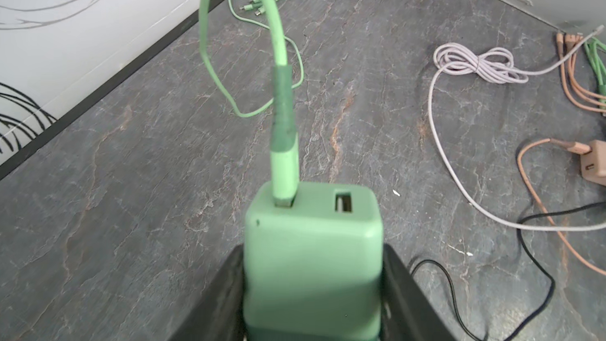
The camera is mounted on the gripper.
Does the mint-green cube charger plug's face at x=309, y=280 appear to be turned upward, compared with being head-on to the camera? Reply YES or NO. NO
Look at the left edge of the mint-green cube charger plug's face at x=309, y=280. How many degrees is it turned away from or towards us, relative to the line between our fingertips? 6 degrees away from us.
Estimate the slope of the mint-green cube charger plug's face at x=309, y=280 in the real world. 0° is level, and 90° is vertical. 34 degrees.
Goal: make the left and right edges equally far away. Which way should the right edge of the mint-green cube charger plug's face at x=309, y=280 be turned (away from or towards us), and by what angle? Turn it 7 degrees away from us.
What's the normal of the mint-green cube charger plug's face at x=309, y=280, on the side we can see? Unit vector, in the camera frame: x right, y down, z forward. x=-0.12, y=0.35, z=-0.93
